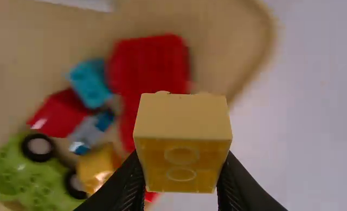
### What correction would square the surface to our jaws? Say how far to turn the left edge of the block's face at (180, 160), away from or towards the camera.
turn it 2 degrees towards the camera

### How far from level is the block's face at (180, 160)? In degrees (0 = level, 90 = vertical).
28 degrees

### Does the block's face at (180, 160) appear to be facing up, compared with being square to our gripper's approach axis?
nope

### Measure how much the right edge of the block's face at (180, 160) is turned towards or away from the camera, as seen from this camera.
4 degrees towards

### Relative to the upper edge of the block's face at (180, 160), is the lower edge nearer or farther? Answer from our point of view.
farther

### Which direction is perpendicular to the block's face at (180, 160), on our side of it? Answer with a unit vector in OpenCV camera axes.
(-0.05, 0.73, -0.68)

